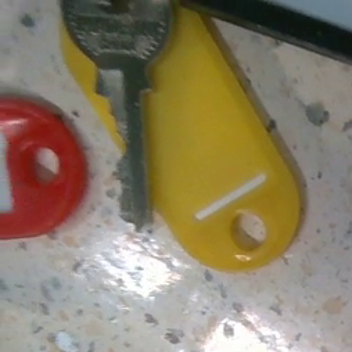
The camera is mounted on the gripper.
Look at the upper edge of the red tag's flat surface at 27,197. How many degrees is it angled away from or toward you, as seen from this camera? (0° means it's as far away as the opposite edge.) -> 3° away from me
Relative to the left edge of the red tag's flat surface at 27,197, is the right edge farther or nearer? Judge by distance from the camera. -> nearer
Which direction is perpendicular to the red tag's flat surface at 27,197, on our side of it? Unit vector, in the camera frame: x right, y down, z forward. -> [-0.45, -0.09, -0.89]
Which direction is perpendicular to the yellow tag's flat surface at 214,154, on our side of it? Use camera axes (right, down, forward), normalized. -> [-0.44, 0.00, -0.90]
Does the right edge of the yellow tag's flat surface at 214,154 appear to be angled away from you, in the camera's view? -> no
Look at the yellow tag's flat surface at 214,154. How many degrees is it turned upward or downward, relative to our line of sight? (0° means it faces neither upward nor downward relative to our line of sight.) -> 3° upward
